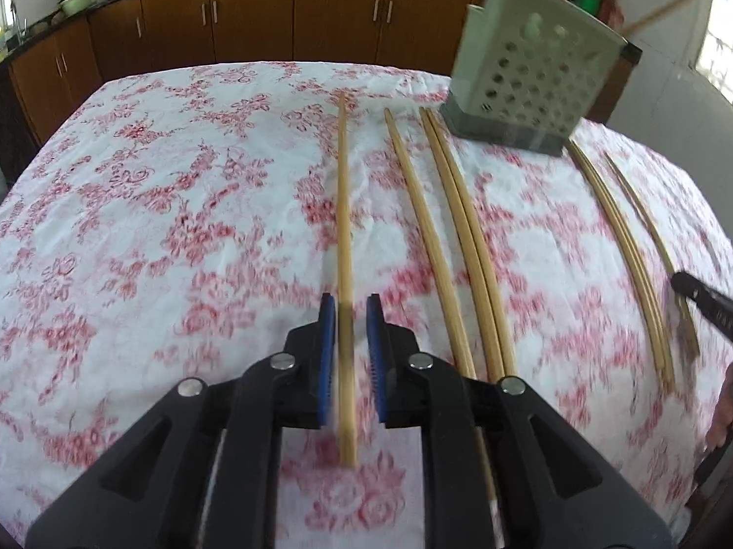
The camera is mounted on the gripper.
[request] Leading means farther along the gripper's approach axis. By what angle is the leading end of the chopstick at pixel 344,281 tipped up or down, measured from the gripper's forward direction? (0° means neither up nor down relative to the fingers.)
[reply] 36 degrees up
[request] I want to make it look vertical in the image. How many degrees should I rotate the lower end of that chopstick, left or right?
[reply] turn it 1 degree left
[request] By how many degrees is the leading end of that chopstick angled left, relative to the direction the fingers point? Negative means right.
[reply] 1
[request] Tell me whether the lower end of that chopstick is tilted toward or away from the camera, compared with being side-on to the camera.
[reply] toward
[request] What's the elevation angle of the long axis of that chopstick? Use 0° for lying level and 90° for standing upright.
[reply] 0 degrees
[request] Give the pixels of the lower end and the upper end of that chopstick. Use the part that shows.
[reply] 348,466 and 342,93
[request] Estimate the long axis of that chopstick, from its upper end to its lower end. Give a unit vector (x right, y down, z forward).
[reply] x=0.05, y=0.86, z=-0.50
